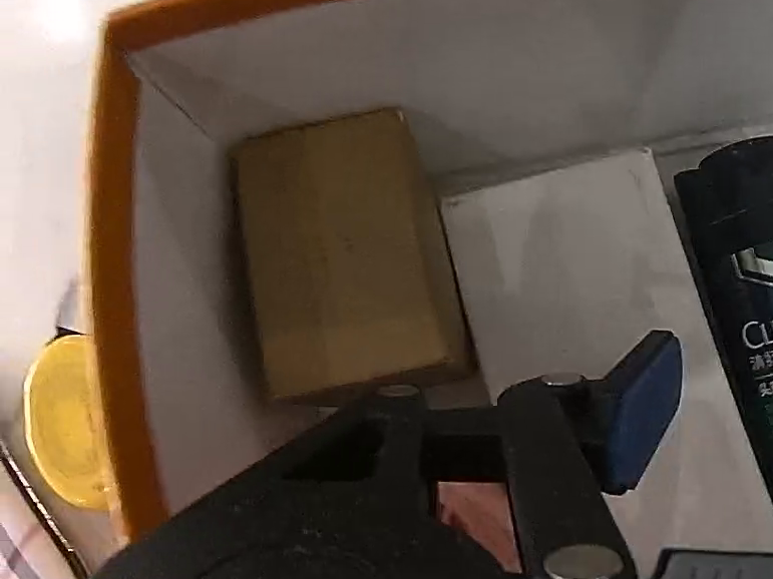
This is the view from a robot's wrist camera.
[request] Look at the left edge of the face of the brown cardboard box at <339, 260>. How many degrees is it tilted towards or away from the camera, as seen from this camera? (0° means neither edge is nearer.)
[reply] Away from the camera by 12 degrees.
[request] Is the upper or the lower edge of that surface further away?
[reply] The upper edge.
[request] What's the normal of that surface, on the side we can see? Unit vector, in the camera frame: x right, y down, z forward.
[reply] (-0.15, -0.16, -0.98)
